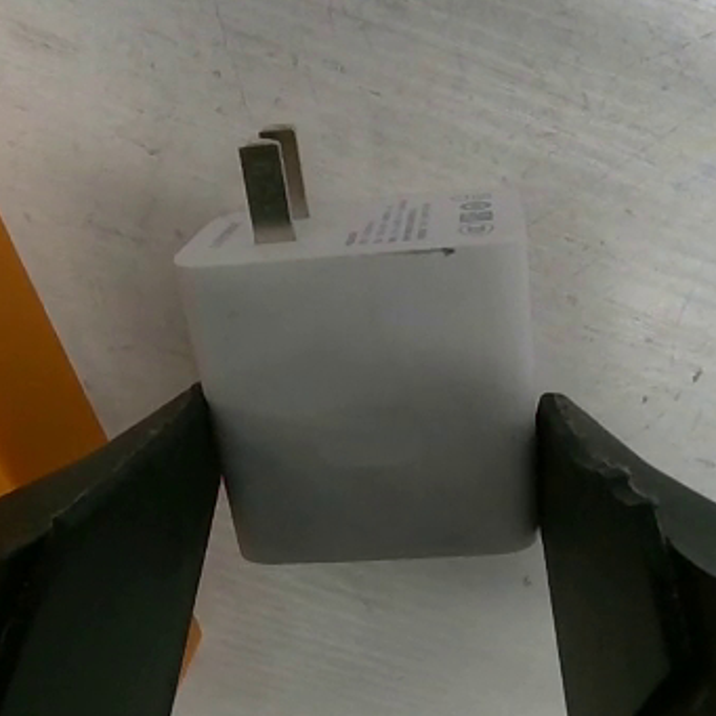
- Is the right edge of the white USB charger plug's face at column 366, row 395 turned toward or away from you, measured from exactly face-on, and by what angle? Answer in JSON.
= {"direction": "toward", "degrees": 7}
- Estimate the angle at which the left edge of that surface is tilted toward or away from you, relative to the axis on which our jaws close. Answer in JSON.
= {"direction": "away", "degrees": 3}
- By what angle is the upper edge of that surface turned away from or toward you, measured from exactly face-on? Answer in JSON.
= {"direction": "toward", "degrees": 27}
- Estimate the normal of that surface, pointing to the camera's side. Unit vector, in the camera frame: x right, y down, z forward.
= x=-0.11, y=0.41, z=-0.90
